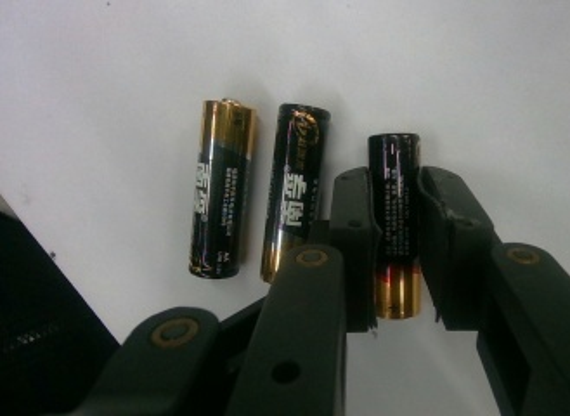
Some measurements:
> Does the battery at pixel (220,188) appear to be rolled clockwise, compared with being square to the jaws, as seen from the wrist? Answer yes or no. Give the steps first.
Ends: upper (231,99); lower (210,278)
Axis, lower to upper (right, down, forward): (0.12, -0.99, -0.10)
Fingers: (0.20, -0.31, 0.93)
Result: Yes
